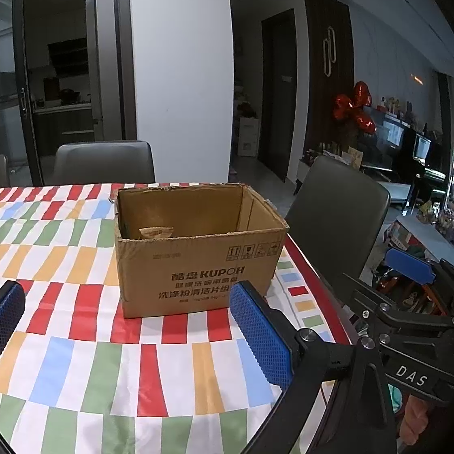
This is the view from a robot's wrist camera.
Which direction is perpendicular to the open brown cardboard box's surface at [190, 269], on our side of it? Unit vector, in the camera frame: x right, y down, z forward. x=0.35, y=0.55, z=-0.76
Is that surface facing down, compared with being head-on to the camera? Yes
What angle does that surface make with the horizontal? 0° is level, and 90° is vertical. 90°
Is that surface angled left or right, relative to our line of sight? Right
